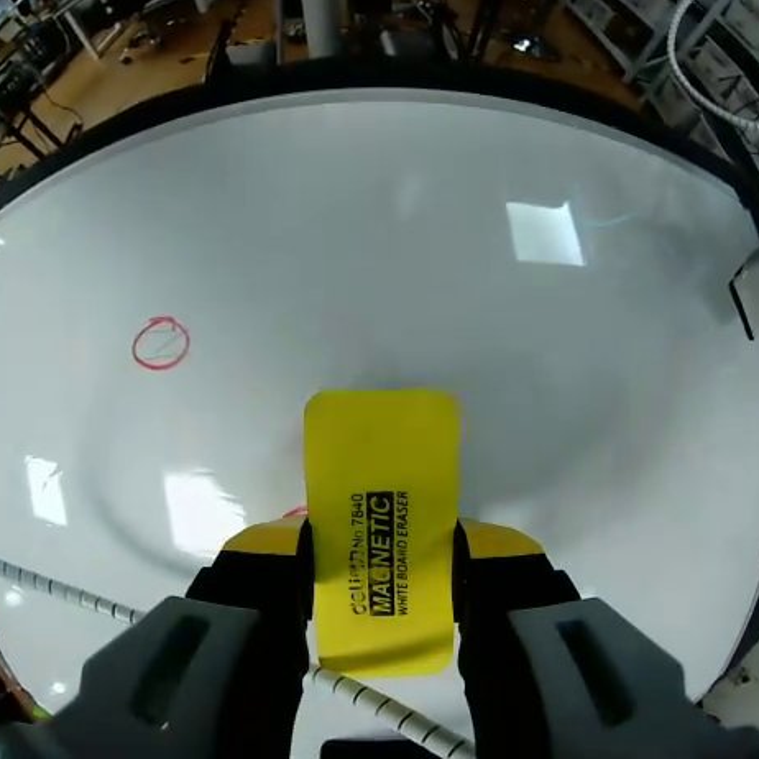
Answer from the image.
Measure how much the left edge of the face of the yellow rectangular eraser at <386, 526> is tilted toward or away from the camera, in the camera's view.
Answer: 0°
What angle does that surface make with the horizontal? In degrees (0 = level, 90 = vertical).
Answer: 6°
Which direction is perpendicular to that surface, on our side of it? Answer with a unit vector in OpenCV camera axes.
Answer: [-0.02, -0.19, -0.98]
